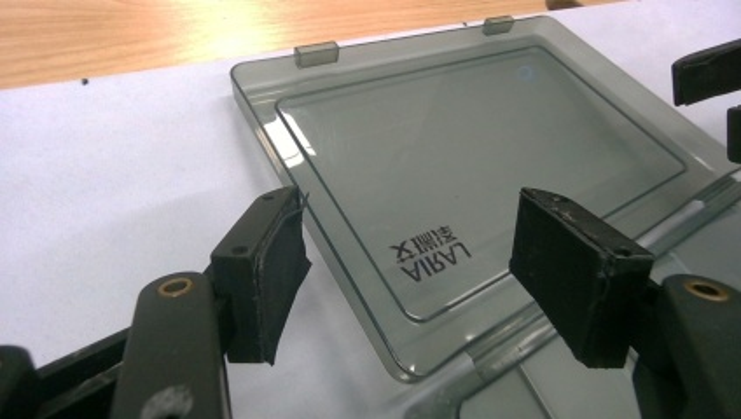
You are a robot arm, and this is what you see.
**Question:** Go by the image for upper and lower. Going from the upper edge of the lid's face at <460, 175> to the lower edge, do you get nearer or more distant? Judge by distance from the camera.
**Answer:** Nearer

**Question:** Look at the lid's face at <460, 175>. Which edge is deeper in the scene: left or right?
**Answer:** The right edge

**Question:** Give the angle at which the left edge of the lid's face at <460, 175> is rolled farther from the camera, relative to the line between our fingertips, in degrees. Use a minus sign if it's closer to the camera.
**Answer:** -13

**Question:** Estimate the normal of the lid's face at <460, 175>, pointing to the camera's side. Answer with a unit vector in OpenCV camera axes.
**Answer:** x=0.23, y=-0.49, z=-0.84

